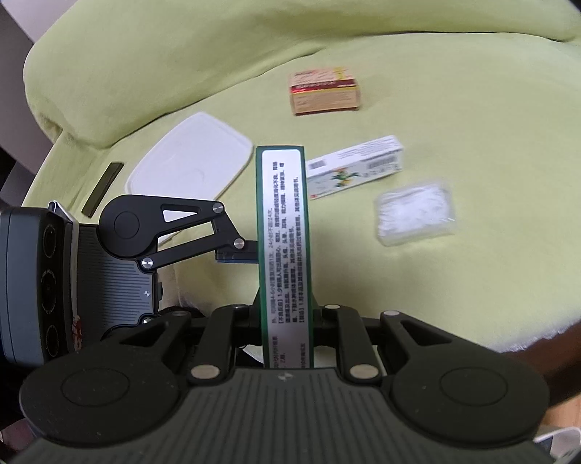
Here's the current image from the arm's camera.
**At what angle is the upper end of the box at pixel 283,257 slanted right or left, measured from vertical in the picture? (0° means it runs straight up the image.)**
left by 2°

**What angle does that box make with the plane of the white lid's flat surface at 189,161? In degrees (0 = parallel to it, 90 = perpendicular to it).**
20°

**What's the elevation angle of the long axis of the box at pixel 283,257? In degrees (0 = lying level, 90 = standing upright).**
20°

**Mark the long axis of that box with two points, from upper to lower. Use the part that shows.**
280,145 and 287,369

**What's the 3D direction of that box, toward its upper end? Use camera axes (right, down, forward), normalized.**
(-0.04, -0.99, 0.12)

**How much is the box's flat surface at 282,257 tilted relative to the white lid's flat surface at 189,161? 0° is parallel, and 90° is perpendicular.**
31°

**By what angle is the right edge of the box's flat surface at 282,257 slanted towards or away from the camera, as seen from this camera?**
away by 3°

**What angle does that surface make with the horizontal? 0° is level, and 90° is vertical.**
31°

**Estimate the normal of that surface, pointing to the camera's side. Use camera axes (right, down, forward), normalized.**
(0.08, -0.12, -0.99)

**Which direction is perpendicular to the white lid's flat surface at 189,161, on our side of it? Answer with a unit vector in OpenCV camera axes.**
(-0.34, -0.42, -0.84)

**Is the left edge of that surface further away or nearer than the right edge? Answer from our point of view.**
further away

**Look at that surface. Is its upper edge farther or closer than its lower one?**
farther

